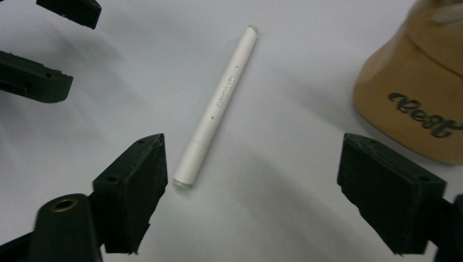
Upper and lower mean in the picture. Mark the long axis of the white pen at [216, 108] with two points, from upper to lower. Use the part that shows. [254, 26] and [180, 186]
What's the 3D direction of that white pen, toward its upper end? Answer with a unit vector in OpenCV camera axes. [0.33, -0.83, 0.45]
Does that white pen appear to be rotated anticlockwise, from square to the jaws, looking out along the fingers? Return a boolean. False
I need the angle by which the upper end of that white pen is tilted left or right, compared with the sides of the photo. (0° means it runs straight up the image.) Right by 25 degrees
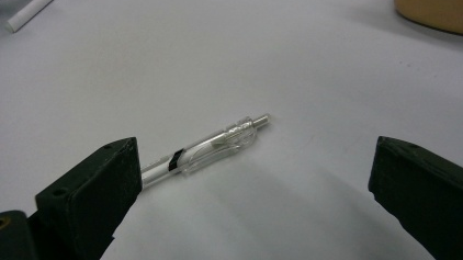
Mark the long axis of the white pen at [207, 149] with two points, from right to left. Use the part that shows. [271, 120] and [139, 180]
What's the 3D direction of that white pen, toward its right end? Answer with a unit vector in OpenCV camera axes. [0.91, -0.42, 0.06]
